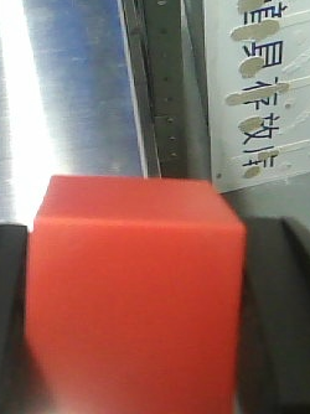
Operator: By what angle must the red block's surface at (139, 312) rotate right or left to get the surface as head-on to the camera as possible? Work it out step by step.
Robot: Normal (right, down, forward): [0.12, 0.27, -0.95]
Result: Turn it left by 6°
